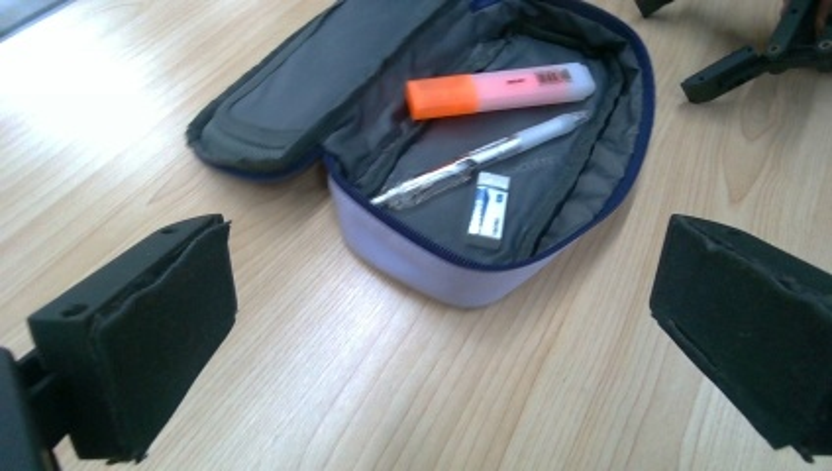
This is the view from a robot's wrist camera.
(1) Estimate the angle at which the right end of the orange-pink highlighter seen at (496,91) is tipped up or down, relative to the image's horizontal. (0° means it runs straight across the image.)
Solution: Up by 7 deg
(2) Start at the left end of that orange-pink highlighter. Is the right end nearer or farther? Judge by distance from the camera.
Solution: Farther
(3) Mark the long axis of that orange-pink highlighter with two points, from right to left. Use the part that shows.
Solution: (593,79) and (407,101)
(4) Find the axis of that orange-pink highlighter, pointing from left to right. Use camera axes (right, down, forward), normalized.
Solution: x=0.97, y=-0.17, z=0.16
